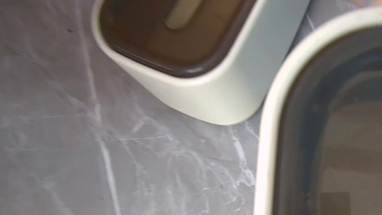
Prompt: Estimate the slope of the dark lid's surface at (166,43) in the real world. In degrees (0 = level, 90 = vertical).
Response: 8°

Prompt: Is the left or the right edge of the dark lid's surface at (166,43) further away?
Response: the left edge

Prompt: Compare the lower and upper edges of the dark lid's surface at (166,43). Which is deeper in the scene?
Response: the upper edge

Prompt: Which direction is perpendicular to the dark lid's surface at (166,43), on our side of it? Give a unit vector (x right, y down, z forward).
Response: x=-0.43, y=-0.57, z=-0.70

